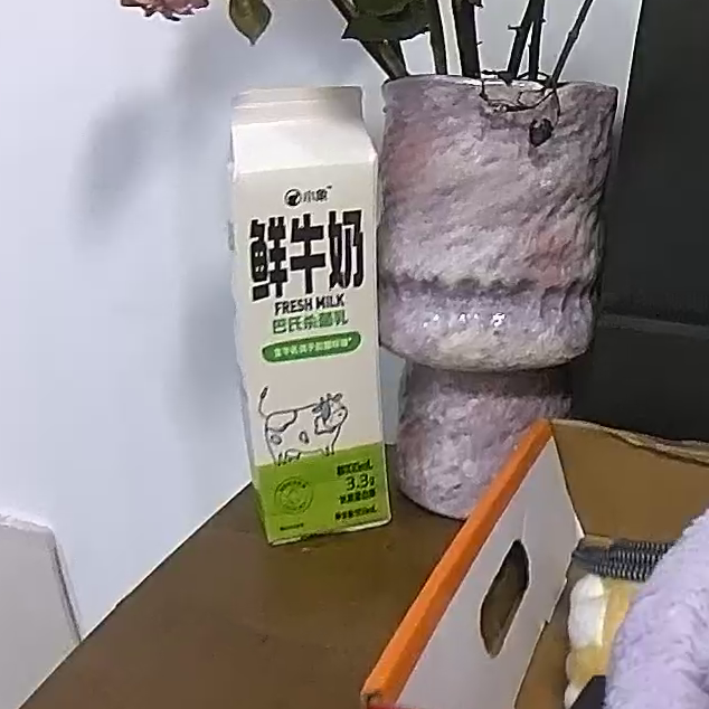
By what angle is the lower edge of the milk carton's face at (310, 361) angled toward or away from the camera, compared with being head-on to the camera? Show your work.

Normal (right, down, forward): (0.20, 0.27, -0.94)
Result: 16 degrees away from the camera

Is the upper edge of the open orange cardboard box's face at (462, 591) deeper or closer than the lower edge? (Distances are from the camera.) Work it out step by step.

Normal (right, down, forward): (0.86, -0.15, -0.49)
Result: Deeper

